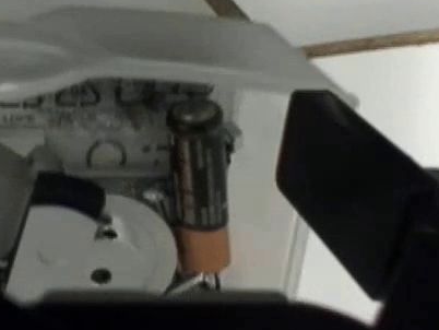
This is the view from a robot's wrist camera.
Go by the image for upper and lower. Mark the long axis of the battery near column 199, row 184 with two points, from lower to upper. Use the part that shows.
column 203, row 274 and column 196, row 97
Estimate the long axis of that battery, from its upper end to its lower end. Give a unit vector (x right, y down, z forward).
[0.00, 0.88, 0.48]
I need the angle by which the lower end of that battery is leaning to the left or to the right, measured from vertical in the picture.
2° right.
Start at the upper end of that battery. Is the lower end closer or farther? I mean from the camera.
Farther.
